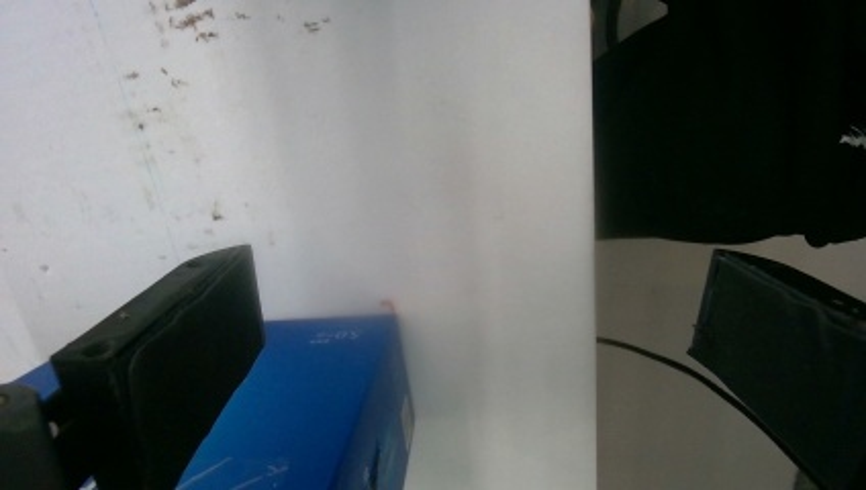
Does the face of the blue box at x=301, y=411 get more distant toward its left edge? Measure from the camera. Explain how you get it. Normal (right, down, forward): x=-0.10, y=-0.94, z=-0.34
Result: Yes.
